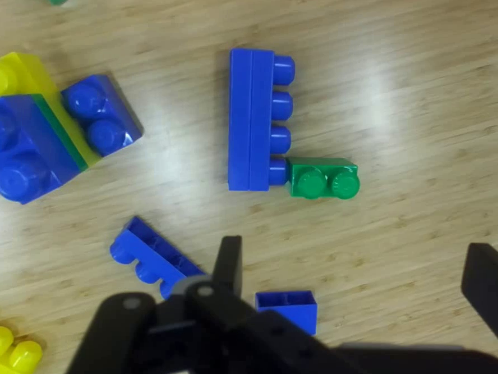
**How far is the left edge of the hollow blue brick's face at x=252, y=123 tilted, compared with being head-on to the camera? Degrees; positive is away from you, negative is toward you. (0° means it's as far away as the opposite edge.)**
-5

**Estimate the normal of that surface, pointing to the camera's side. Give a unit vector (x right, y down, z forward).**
x=0.09, y=0.25, z=-0.96

